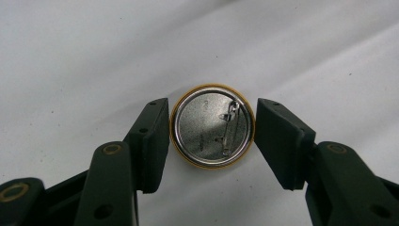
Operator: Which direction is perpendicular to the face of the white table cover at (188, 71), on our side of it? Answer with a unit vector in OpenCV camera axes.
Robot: (0.05, -0.10, -0.99)
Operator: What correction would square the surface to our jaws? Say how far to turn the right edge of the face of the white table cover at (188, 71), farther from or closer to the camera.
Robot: turn it closer to the camera by 3°
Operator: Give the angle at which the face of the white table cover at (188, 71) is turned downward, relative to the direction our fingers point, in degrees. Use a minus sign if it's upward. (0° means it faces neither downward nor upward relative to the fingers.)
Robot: -23
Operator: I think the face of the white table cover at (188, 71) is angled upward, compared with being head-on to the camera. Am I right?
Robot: yes
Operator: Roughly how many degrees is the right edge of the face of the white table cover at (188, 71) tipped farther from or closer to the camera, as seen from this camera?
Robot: 0°
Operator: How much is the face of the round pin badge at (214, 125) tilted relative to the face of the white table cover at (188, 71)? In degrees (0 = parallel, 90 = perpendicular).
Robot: 5°
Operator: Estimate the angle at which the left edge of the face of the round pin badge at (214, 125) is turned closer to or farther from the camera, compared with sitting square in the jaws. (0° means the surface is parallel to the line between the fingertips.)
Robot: closer to the camera by 1°
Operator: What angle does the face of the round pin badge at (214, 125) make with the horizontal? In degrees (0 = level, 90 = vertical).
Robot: 5°
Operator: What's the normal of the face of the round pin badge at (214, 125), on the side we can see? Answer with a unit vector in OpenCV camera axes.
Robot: (0.02, -0.03, -1.00)
